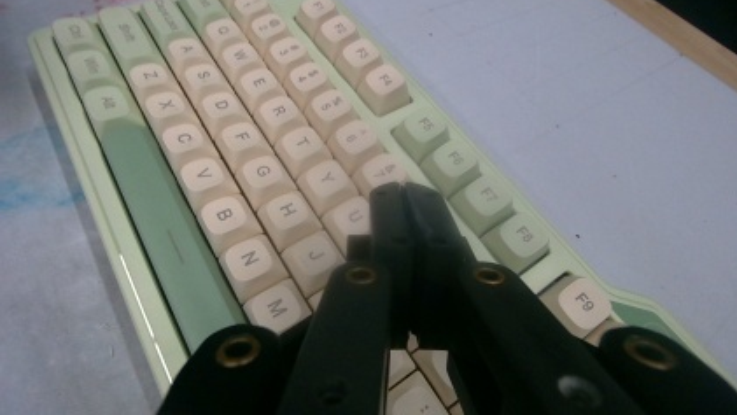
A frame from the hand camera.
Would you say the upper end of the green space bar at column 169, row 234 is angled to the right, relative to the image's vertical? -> No.
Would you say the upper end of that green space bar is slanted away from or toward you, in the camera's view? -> Away.
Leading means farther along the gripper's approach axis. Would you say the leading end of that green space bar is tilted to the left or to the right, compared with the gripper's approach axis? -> Left.
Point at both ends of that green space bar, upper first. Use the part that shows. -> column 117, row 124 and column 218, row 337
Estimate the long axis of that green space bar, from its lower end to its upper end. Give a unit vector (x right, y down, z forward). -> [-0.56, -0.75, 0.36]
